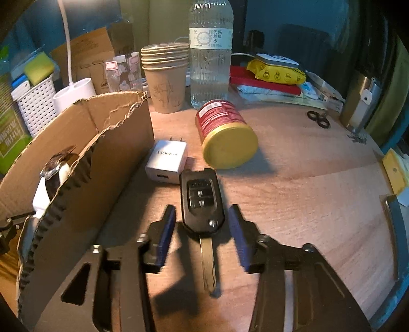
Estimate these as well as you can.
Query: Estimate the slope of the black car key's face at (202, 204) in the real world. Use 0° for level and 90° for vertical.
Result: 2 degrees.
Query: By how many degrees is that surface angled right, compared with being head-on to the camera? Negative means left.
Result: -1
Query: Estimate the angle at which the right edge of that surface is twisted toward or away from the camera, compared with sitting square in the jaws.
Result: Toward by 1 degree.
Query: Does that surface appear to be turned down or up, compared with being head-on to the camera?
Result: Up.
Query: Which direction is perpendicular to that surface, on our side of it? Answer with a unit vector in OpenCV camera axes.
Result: [0.00, -0.63, -0.77]
